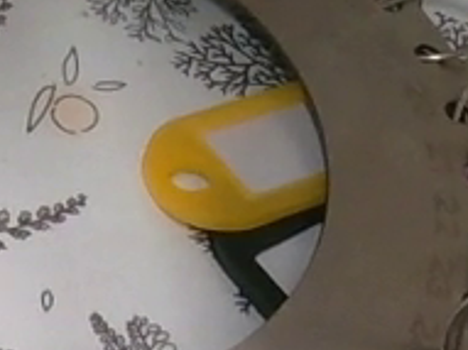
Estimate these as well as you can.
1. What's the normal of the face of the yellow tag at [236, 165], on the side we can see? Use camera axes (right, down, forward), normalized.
[0.26, -0.66, -0.70]
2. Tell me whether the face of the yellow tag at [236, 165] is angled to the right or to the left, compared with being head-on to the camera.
right
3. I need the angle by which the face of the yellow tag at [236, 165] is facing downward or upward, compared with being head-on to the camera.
up by 44 degrees
